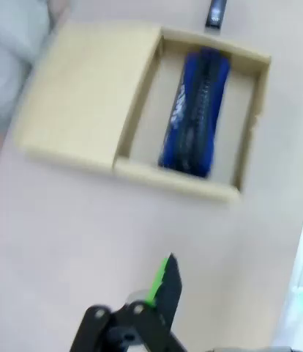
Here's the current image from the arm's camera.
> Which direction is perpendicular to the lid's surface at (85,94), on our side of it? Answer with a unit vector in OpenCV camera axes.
(-0.23, -0.16, -0.96)
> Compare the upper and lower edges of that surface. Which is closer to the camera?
lower
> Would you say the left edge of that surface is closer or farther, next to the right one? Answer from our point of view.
farther
